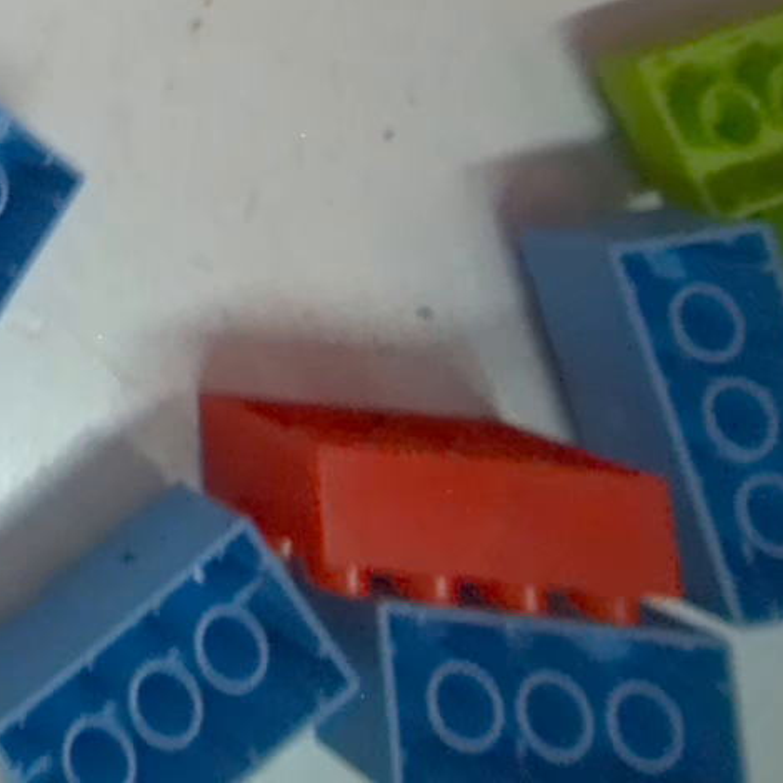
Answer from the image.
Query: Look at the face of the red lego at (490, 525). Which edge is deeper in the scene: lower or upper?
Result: The lower edge
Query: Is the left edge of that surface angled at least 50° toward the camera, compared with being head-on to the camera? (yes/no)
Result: No
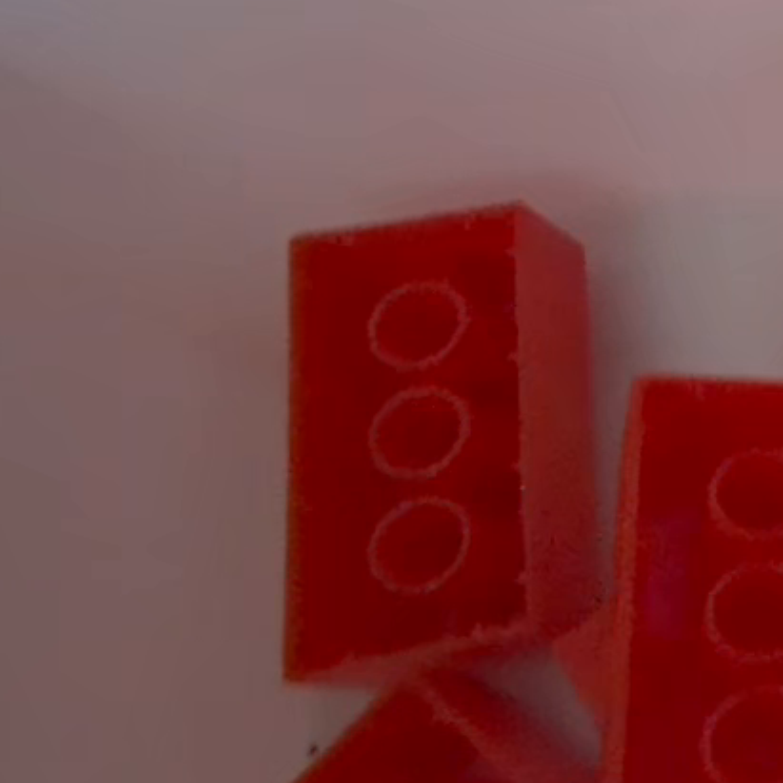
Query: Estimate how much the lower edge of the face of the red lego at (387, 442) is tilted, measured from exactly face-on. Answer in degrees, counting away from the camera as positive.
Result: -13
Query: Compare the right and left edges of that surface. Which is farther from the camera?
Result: The left edge
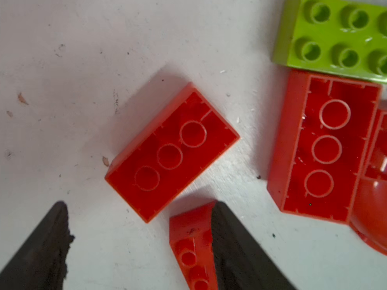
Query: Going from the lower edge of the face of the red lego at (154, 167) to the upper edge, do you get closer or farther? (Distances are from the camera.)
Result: Closer
